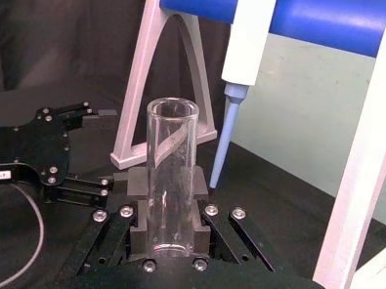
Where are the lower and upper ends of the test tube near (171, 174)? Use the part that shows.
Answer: (169, 258) and (172, 98)
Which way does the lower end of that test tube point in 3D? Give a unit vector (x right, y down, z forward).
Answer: [-0.04, 0.94, 0.35]
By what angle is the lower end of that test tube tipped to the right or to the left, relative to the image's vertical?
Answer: 1 degree to the left
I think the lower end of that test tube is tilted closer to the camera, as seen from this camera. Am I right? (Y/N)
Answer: N
